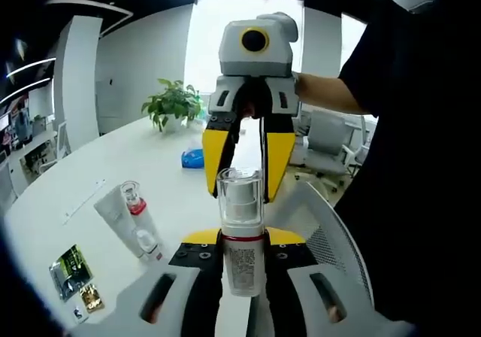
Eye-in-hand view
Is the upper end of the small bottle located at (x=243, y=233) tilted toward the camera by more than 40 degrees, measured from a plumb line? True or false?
false
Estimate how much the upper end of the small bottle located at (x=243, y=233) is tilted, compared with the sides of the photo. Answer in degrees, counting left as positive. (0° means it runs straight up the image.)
3
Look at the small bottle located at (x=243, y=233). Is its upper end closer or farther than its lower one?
closer
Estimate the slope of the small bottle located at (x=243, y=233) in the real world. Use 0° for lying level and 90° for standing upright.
66 degrees
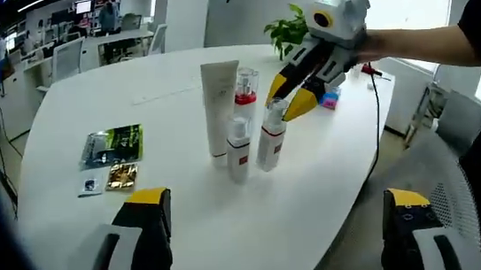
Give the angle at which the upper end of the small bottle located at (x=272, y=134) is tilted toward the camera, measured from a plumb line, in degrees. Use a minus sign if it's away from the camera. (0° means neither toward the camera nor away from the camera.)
0
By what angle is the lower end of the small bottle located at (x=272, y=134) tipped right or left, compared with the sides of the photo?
9 degrees left
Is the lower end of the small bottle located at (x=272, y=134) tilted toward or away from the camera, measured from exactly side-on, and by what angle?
37 degrees away
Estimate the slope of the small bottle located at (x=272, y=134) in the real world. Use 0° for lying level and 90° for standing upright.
89 degrees
